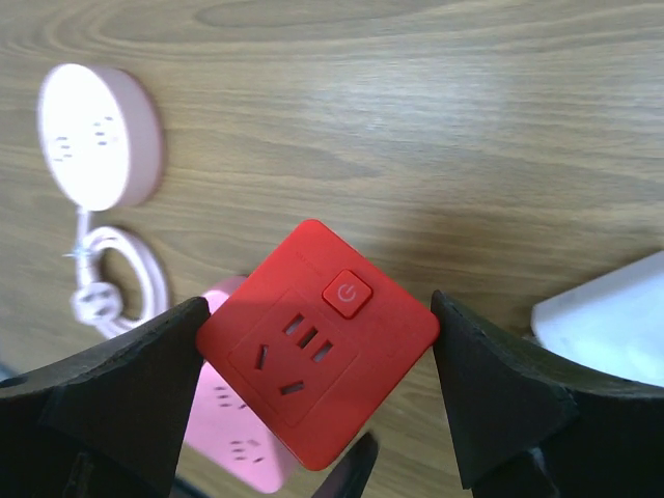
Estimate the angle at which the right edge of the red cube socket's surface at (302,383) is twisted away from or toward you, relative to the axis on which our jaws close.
Toward by 9°

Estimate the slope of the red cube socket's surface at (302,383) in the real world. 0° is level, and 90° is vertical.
40°

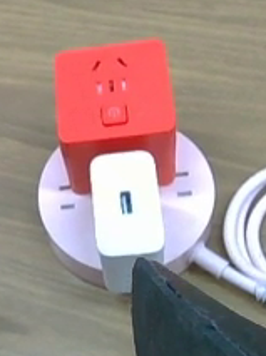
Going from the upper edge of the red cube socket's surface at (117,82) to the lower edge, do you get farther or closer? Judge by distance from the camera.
Closer

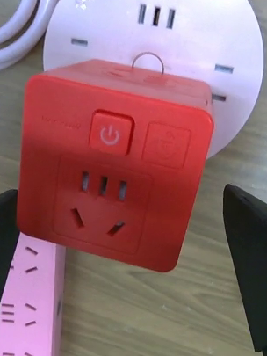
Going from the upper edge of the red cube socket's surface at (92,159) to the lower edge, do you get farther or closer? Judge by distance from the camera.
Farther

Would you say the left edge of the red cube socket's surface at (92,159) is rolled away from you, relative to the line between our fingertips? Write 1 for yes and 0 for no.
1

